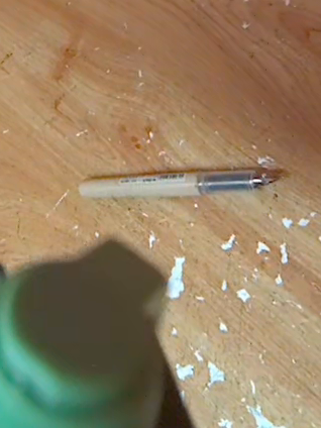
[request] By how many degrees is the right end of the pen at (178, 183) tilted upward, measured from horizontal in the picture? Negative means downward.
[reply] 3
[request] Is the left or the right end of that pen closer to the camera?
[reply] right
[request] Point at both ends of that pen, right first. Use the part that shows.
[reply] (280, 177) and (79, 189)
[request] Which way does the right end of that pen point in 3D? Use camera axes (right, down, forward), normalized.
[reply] x=0.87, y=-0.05, z=-0.49
